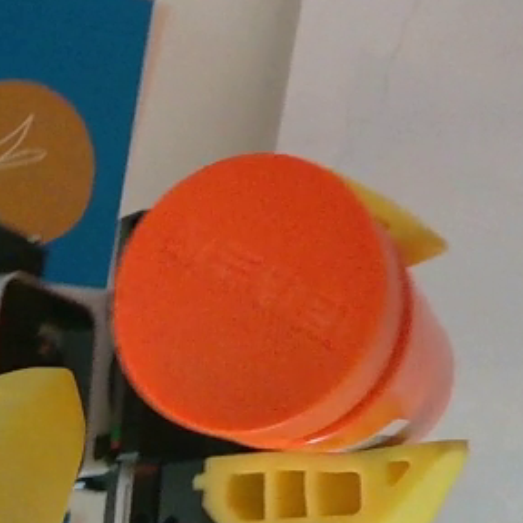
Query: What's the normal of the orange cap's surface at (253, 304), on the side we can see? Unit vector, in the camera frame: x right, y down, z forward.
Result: (-0.29, -0.28, -0.91)
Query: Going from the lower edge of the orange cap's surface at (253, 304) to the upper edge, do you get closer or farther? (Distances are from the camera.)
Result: farther
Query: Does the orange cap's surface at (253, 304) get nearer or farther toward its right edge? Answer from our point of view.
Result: nearer
